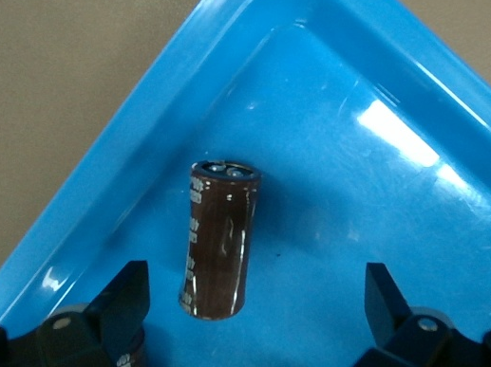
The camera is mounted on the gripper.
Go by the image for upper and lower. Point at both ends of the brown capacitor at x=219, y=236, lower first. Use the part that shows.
x=211, y=320 and x=226, y=161
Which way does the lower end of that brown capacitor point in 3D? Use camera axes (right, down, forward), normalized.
x=-0.10, y=0.95, z=0.30
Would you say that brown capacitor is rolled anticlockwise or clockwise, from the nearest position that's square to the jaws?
clockwise
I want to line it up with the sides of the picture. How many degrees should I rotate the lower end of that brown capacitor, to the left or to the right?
turn it 5° right
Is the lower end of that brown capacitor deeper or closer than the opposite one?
deeper
